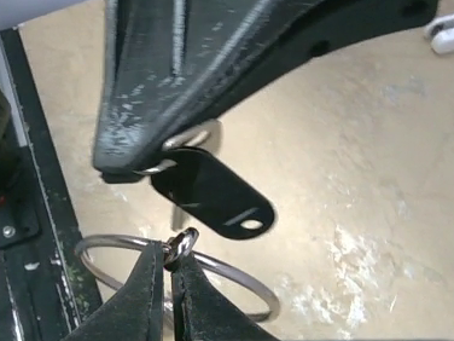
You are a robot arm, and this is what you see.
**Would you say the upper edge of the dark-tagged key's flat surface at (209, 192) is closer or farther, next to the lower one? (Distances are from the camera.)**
closer

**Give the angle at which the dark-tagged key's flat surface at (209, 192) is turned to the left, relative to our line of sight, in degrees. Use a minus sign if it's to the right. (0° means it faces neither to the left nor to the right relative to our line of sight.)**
-18

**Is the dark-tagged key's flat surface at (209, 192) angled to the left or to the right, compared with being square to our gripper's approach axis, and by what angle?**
15 degrees right

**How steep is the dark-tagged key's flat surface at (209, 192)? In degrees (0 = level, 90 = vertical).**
49 degrees

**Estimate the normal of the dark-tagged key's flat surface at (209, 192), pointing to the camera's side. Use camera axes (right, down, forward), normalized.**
[0.32, 0.27, -0.91]

